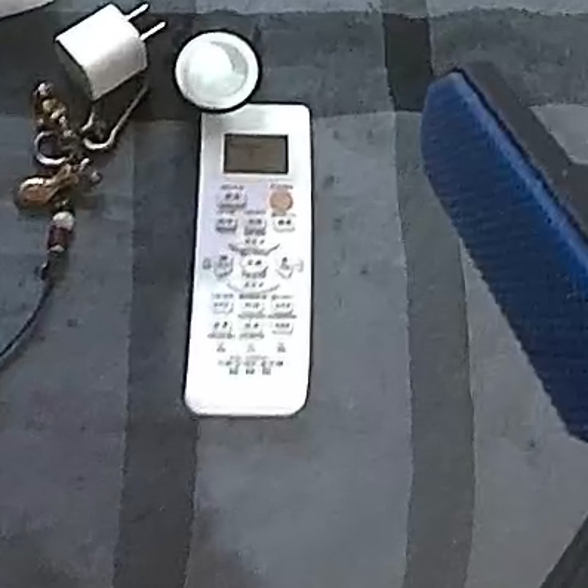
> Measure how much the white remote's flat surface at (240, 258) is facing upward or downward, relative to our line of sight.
15 degrees up
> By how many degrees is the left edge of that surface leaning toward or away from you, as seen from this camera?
8 degrees toward
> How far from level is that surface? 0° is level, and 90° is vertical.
5 degrees
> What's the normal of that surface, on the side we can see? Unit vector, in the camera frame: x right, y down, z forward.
[0.19, -0.21, -0.96]
